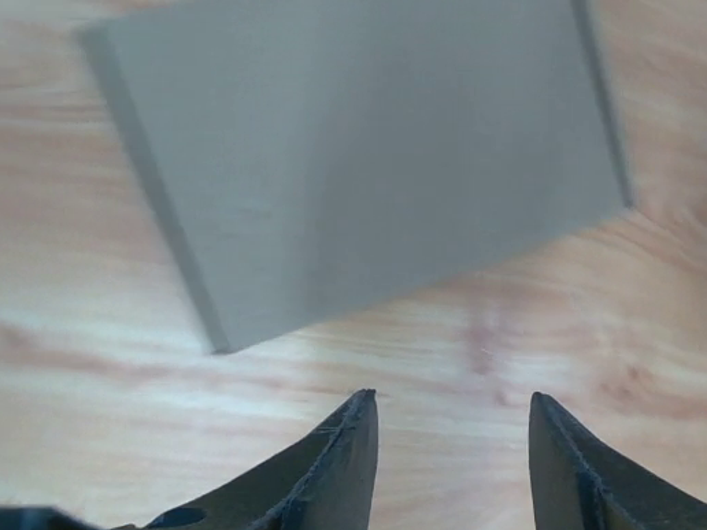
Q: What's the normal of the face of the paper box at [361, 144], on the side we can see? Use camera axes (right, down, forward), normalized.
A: x=0.07, y=0.04, z=-1.00
